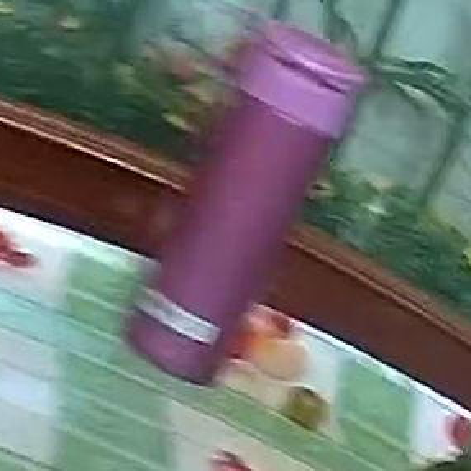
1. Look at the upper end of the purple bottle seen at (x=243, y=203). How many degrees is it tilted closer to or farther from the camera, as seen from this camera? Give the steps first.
Ends: upper (x=319, y=39); lower (x=163, y=369)
Axis, lower to upper (right, down, forward): (0.45, -0.88, -0.18)
Result: 9° closer
